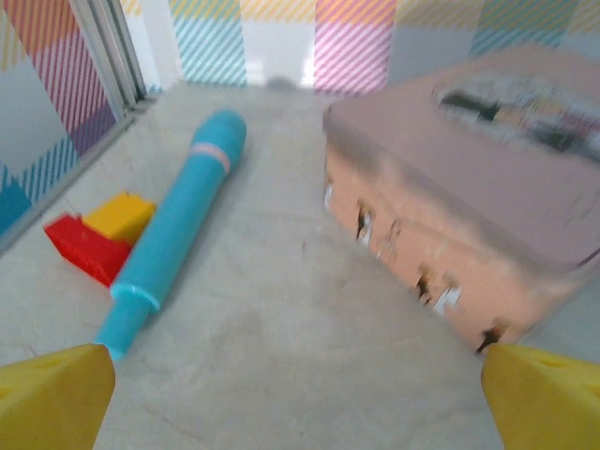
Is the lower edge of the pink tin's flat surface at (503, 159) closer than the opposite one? yes
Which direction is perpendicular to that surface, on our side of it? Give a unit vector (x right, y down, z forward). (0.00, -0.71, -0.71)
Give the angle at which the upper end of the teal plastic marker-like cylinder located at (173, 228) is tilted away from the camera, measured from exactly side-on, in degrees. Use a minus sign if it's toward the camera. 37
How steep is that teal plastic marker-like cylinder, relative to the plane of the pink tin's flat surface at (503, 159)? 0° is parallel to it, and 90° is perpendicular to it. 4 degrees
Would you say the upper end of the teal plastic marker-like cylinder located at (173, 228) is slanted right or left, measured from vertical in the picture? right
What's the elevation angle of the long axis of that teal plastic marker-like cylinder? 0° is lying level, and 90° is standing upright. 4 degrees
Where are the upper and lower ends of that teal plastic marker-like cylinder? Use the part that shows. (234, 111) and (107, 357)
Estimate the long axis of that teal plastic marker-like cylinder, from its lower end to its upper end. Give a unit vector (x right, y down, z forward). (0.17, -0.75, 0.64)
